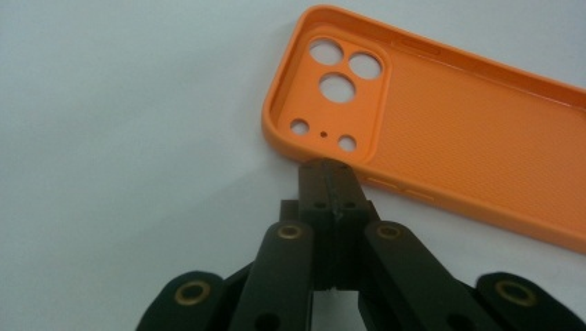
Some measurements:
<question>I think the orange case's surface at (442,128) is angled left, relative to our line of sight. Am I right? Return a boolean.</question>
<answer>False</answer>
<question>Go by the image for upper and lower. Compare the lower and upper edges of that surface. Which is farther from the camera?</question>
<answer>The upper edge.</answer>
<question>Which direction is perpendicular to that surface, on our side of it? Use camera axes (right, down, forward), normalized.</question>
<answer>[0.09, -0.39, -0.92]</answer>
